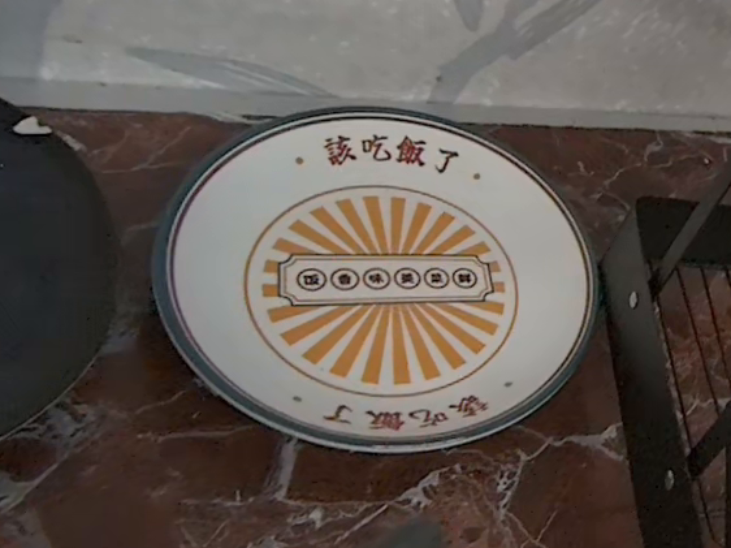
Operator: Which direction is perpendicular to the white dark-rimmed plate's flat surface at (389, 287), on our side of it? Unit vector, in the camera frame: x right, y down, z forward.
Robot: (0.20, -0.61, -0.77)
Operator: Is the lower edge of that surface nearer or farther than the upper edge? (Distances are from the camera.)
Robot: nearer
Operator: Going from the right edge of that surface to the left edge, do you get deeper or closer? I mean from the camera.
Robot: closer
